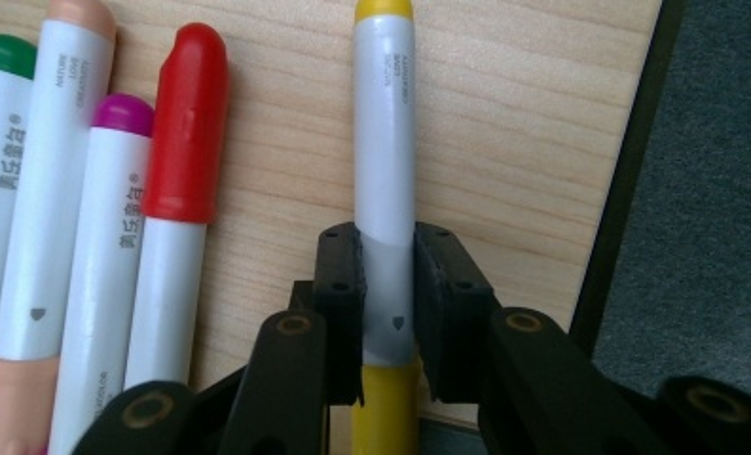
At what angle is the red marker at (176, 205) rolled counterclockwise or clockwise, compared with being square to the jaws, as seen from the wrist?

Clockwise by 9 degrees.

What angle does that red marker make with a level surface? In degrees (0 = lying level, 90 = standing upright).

1 degree.

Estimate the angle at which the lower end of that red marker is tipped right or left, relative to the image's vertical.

Left by 8 degrees.

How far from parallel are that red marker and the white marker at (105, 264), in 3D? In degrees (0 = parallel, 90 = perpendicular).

2 degrees.

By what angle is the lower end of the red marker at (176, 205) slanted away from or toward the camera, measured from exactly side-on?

Away from the camera by 5 degrees.

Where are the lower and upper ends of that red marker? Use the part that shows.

(151, 387) and (203, 24)

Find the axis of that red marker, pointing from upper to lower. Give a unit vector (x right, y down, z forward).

x=-0.17, y=0.98, z=0.05

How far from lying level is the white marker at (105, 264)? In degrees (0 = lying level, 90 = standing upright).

1 degree.

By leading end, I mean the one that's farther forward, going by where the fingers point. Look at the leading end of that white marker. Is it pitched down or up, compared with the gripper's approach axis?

Up.

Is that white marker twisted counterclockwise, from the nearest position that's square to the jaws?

No.

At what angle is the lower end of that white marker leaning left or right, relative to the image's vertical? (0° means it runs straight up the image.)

Left by 7 degrees.

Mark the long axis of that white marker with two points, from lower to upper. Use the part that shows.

(81, 451) and (127, 95)

